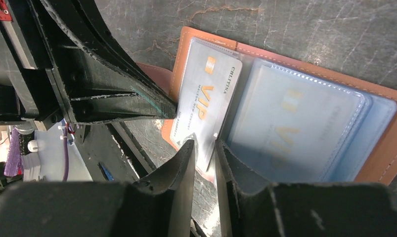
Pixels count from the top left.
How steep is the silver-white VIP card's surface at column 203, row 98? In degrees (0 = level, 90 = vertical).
4°
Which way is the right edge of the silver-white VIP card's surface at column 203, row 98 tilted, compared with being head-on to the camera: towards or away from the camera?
towards
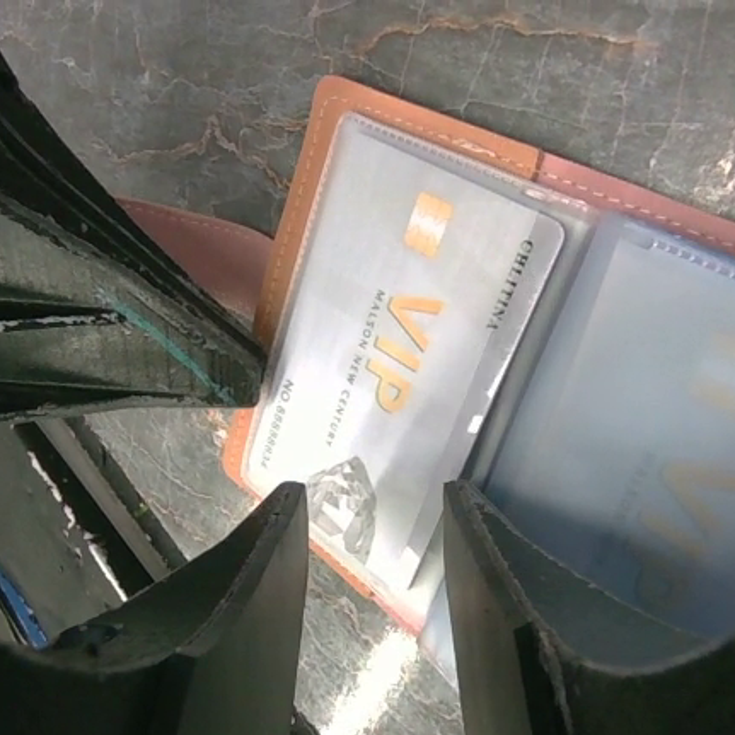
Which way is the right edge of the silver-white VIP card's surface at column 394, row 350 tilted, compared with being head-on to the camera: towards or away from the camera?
towards
